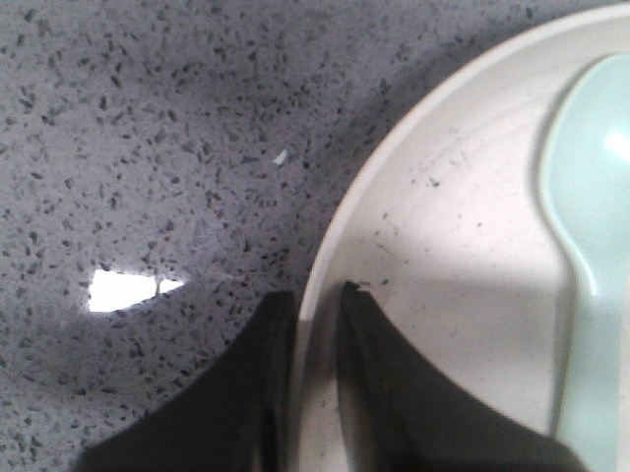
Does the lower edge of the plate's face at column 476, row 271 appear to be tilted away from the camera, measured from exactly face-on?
Yep

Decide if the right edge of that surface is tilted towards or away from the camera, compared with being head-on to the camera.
Away from the camera

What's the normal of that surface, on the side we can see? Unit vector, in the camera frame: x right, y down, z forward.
[0.14, 0.15, -0.98]

